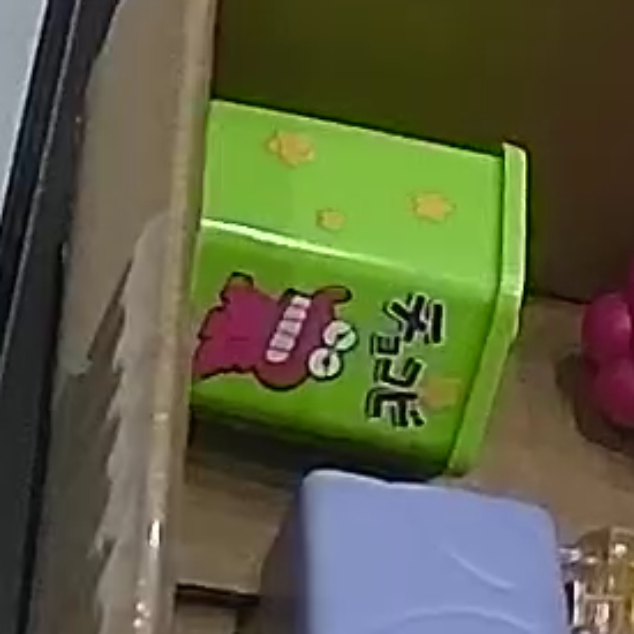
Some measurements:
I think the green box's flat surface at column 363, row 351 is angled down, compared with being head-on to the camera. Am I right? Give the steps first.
Normal (right, down, forward): (0.01, 0.48, -0.88)
Result: Yes.
